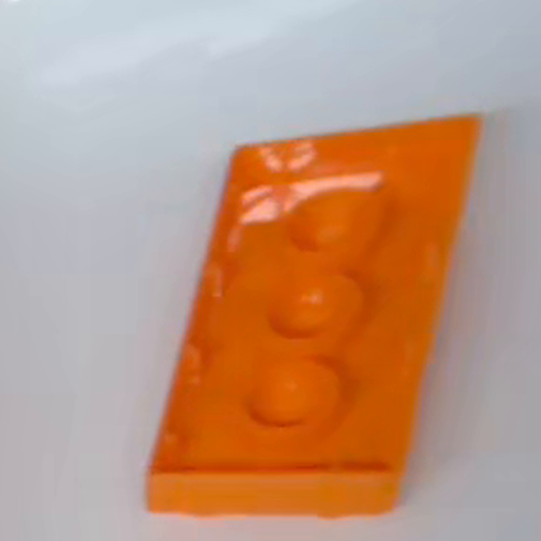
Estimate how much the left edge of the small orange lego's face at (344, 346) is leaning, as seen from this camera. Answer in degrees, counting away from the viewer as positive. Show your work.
Normal (right, down, forward): (-0.07, -0.63, -0.77)
Result: 2
